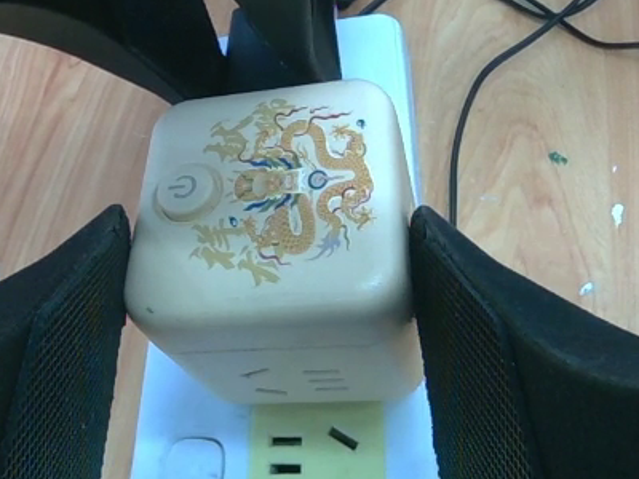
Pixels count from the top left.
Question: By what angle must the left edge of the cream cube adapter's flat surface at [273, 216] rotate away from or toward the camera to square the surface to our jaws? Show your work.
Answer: Normal (right, down, forward): (-0.19, -0.44, -0.88)
Line between the fingertips: (1.00, 0.01, 0.05)
Result: turn it toward the camera by 14 degrees

